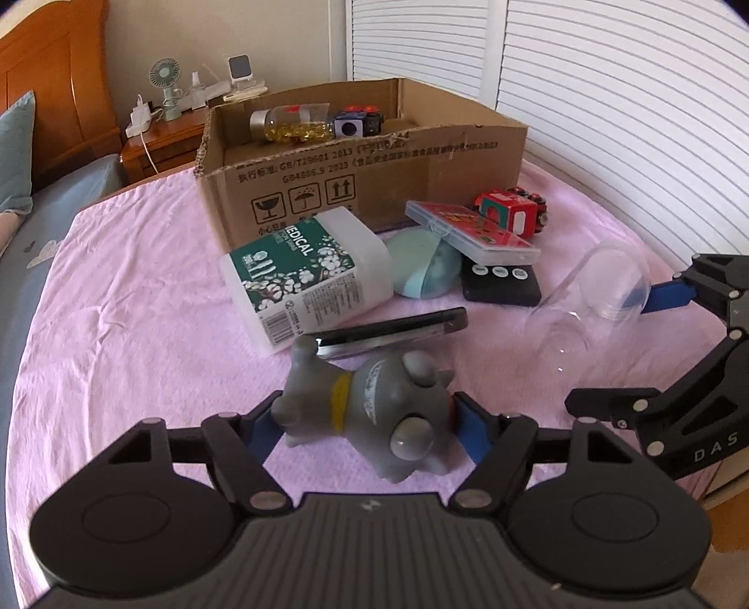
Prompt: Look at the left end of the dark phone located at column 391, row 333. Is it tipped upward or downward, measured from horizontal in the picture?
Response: downward

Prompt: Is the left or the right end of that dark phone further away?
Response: the right end

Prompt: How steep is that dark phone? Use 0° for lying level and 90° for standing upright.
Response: 8°

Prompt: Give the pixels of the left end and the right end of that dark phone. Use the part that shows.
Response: column 315, row 349 and column 467, row 316

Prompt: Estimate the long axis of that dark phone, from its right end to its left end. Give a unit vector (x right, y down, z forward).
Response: x=-0.92, y=0.17, z=-0.34

